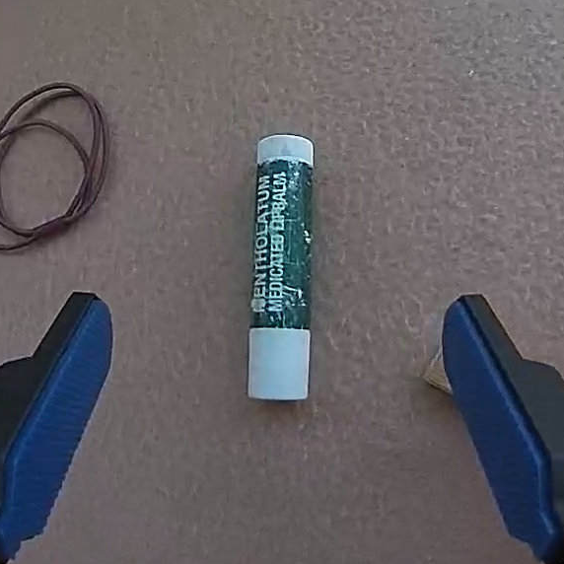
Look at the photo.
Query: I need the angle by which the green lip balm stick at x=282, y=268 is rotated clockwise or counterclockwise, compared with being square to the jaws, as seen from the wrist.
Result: 3° clockwise
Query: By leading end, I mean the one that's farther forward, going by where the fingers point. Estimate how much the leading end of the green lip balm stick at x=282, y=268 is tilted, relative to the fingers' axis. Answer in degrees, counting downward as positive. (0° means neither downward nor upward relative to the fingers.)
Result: -56
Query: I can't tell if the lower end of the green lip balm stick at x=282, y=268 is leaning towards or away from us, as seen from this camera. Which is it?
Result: towards us
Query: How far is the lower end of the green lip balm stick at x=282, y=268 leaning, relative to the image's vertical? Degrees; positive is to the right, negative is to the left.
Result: -3
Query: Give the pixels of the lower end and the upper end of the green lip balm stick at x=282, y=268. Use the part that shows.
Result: x=276, y=401 and x=288, y=134
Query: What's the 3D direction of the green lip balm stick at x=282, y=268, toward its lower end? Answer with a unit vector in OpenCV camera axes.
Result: [-0.04, 0.99, -0.12]
